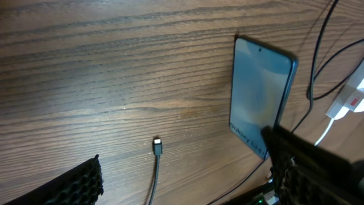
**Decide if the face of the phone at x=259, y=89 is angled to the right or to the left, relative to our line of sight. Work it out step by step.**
Normal (right, down, forward): x=-0.85, y=0.38, z=-0.36
Result: To the left.

